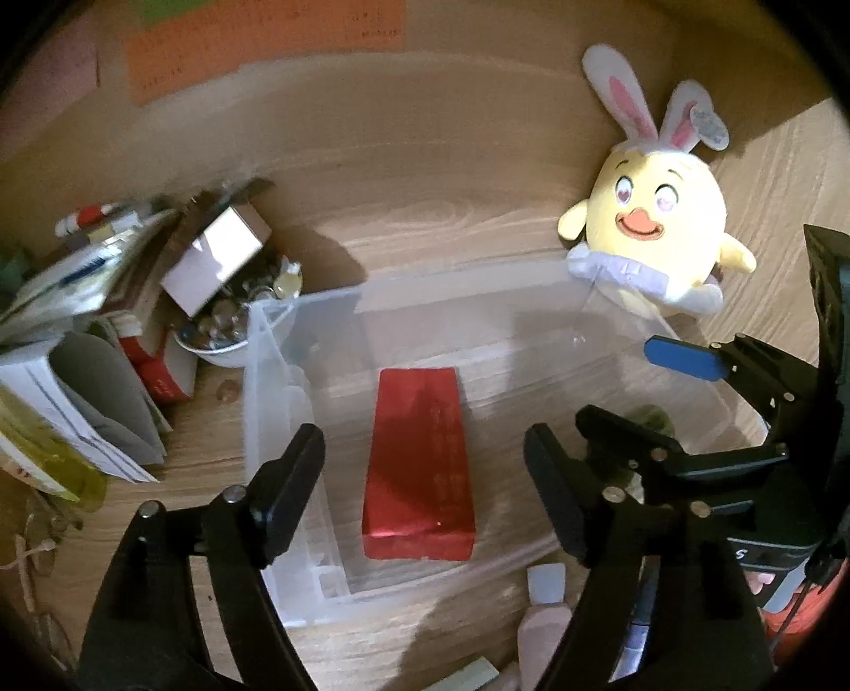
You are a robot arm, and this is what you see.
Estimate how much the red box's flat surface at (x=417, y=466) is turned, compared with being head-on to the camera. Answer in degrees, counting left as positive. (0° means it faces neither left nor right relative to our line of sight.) -2
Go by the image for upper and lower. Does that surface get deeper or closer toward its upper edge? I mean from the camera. deeper
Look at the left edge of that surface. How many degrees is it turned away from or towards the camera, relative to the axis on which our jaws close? 2° towards
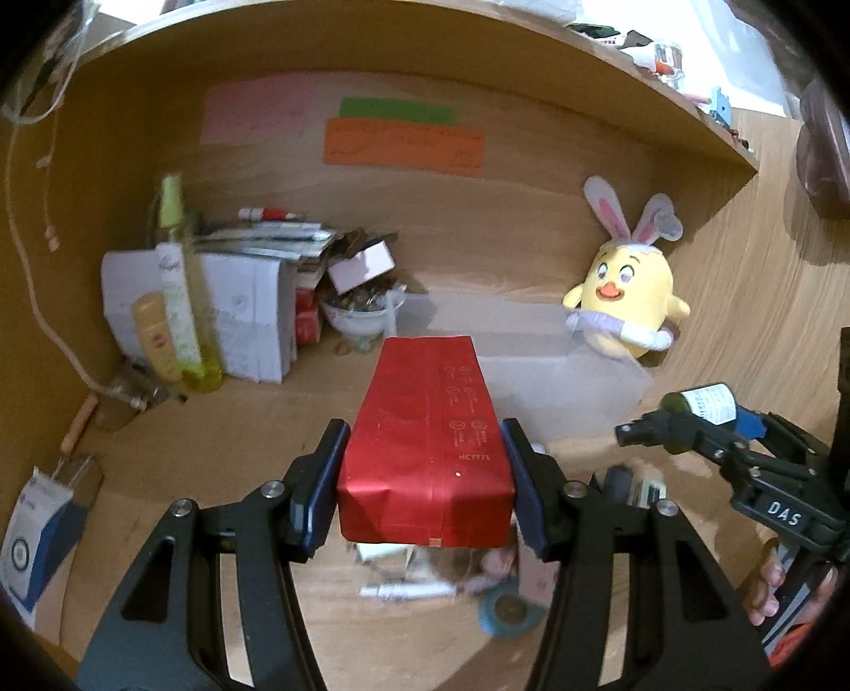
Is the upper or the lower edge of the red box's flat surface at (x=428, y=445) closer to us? lower
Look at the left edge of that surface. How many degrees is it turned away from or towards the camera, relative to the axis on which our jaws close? 0°
